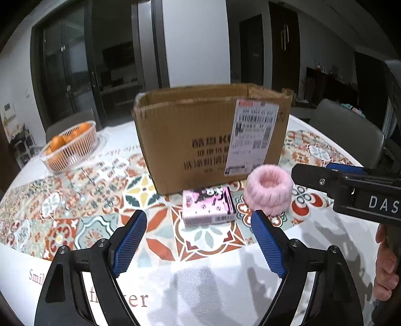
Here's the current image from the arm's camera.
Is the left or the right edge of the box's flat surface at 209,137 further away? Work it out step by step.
Normal (right, down, forward): x=0.22, y=0.57, z=-0.79
Result: right
